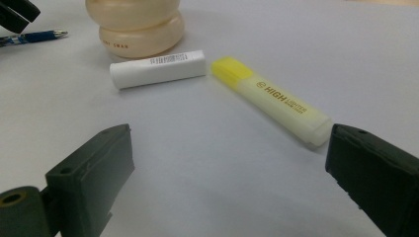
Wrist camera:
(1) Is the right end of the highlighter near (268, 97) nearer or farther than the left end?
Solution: Nearer.
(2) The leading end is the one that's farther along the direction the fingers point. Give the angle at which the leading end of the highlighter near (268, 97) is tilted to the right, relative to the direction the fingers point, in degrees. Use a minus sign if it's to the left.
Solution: -37
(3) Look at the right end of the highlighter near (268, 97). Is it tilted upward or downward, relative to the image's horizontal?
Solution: Down.
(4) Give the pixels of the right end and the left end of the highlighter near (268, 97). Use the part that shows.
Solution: (328, 138) and (214, 60)
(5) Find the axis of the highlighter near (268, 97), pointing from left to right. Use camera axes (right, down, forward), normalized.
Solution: (0.57, 0.56, -0.60)
